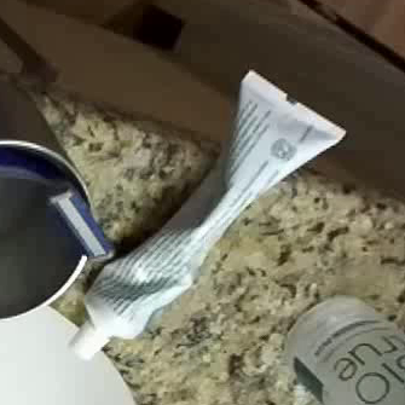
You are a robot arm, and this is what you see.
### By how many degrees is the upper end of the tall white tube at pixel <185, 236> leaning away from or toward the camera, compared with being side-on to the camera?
toward by 15 degrees

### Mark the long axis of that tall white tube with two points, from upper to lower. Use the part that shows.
<307, 104> and <76, 354>

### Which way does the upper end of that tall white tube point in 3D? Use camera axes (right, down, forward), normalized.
[0.64, -0.74, -0.21]

